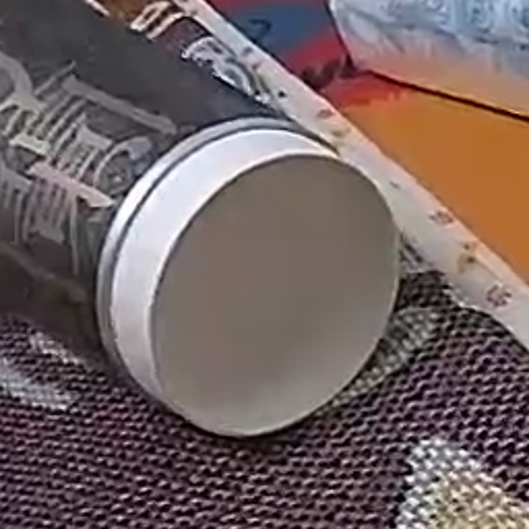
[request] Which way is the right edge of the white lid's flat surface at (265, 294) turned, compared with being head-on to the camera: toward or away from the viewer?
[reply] away
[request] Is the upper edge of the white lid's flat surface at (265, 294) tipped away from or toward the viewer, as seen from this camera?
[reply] toward
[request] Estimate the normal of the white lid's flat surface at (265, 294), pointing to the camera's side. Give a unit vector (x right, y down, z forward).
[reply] (0.56, 0.31, -0.77)
